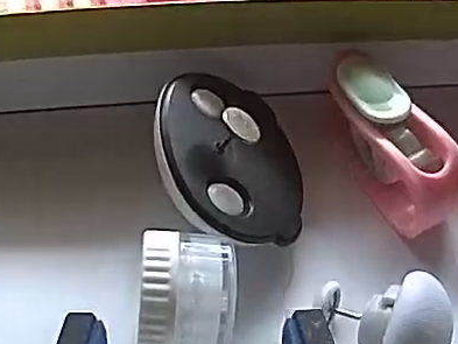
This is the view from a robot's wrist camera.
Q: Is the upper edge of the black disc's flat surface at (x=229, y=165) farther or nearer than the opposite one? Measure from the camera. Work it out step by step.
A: Normal (right, down, forward): x=0.56, y=-0.48, z=-0.67
Result: farther
